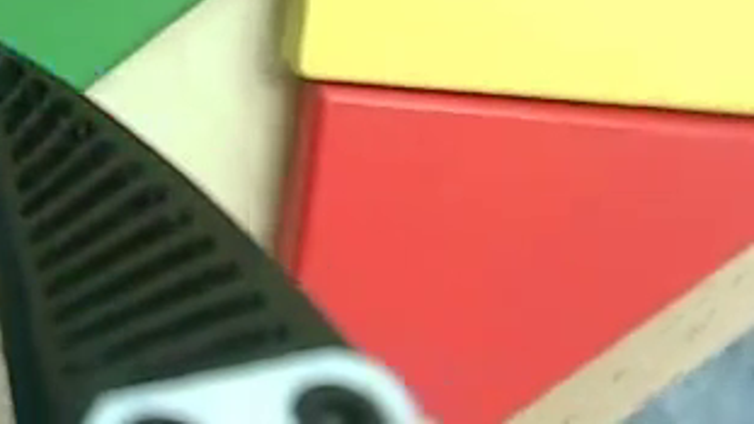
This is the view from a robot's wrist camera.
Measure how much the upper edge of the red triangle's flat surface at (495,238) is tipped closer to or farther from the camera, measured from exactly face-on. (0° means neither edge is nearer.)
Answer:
29 degrees closer
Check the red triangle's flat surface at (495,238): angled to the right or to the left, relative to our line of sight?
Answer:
right
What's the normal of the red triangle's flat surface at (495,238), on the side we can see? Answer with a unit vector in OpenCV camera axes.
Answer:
(0.30, 0.43, -0.85)
